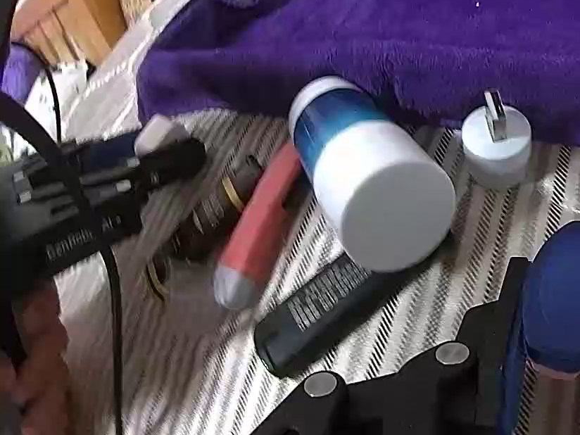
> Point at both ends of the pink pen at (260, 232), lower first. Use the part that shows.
(227, 319) and (301, 147)
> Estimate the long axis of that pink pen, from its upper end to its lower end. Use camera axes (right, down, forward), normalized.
(-0.43, 0.87, -0.25)
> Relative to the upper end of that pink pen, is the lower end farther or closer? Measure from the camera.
Closer.
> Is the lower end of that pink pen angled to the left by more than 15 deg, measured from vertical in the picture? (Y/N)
Y
